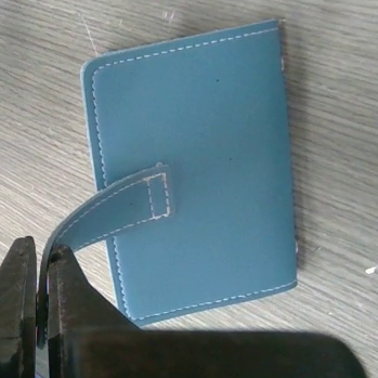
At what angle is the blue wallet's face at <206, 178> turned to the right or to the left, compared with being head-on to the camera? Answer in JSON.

{"direction": "right", "degrees": 25}

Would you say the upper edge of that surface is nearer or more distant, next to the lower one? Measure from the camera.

Nearer.

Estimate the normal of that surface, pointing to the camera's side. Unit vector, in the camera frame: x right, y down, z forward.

x=0.39, y=0.19, z=-0.90

